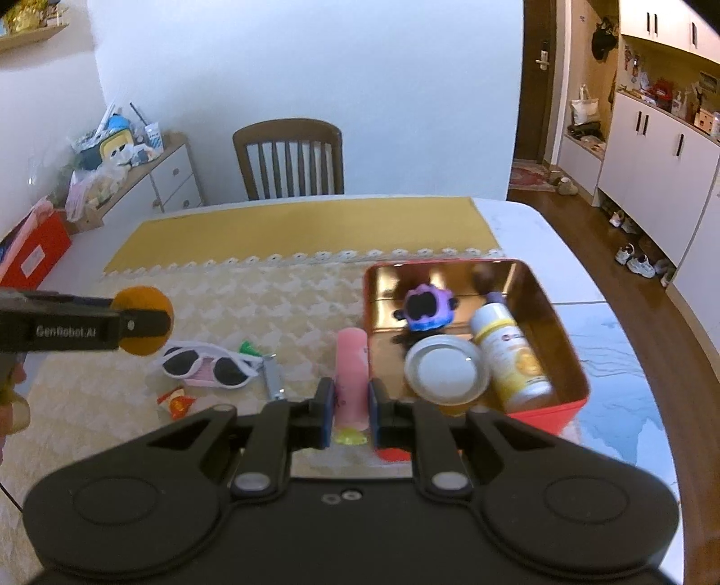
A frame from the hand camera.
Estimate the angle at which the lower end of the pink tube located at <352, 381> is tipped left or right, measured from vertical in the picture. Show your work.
Ends: lower <350, 433>; upper <355, 328>
Result: 3 degrees left
